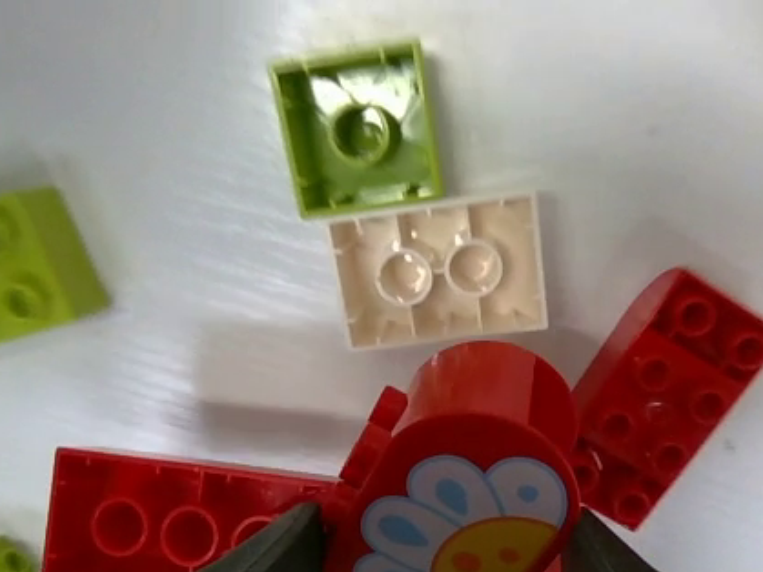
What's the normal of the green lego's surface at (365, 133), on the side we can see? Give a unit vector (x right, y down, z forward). (-0.11, 0.11, -0.99)
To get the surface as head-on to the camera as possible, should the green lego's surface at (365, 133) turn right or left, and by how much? Turn it 7° right.
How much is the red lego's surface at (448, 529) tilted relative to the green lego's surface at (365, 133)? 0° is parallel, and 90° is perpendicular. 13°.
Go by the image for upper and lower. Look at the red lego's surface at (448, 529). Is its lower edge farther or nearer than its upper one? Farther.
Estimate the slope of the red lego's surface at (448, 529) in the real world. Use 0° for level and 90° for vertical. 8°.
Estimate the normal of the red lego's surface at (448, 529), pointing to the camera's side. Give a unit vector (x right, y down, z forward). (-0.16, 0.32, -0.93)
